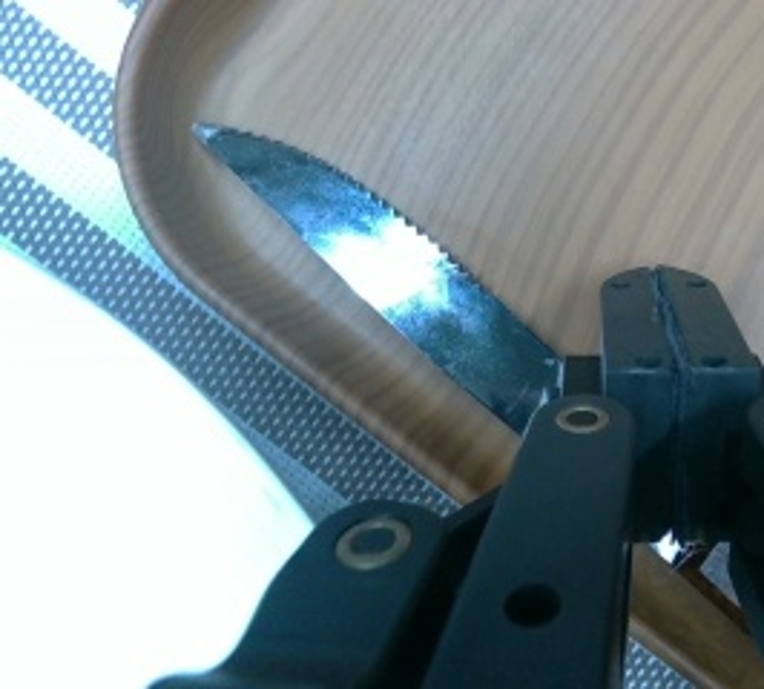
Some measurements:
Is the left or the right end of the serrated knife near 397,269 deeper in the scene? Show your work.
Ends: right 547,398; left 215,112
Axis, left to right (right, down, forward): x=0.72, y=0.65, z=-0.22
Result: left
